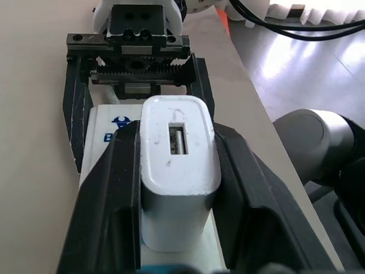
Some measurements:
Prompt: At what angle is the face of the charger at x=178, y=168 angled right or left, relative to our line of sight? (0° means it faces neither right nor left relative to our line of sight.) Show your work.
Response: Normal (right, down, forward): (0.13, -0.63, -0.76)
Result: Right by 9°.

